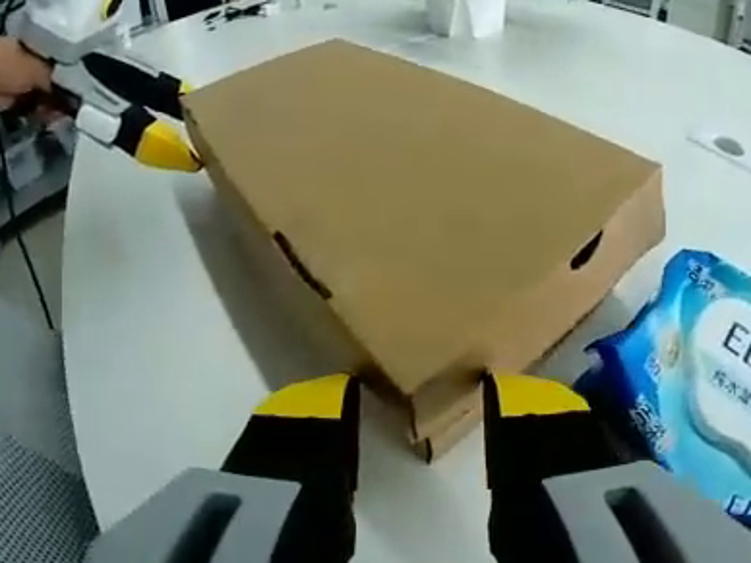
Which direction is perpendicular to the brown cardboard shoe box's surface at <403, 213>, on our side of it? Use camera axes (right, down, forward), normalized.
(-0.14, -0.63, -0.76)

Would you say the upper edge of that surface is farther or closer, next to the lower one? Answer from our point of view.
Farther

